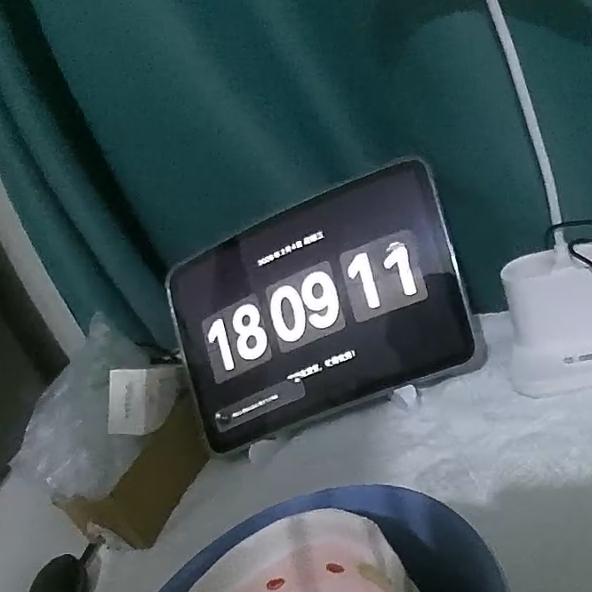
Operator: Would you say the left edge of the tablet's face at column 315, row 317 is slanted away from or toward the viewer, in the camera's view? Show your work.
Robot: Normal (right, down, forward): x=-0.42, y=-0.12, z=-0.90
Result: away
